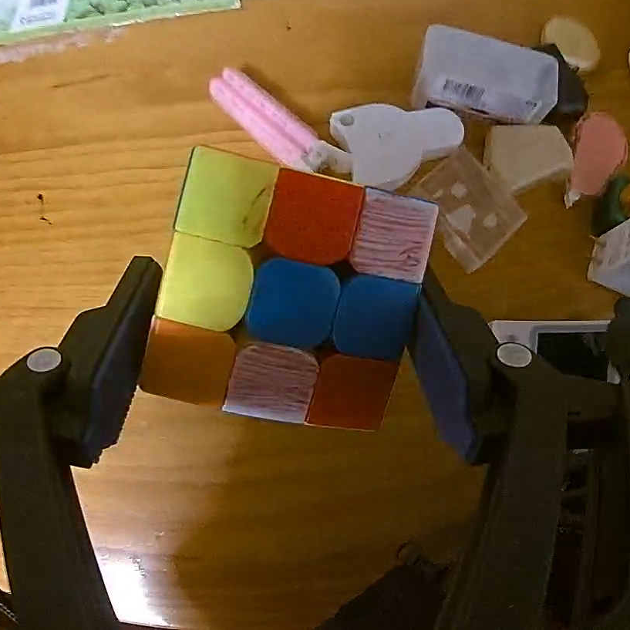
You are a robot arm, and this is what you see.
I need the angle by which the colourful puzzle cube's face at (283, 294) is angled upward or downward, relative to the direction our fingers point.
23° up
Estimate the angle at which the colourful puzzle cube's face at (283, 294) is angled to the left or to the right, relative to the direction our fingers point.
7° right
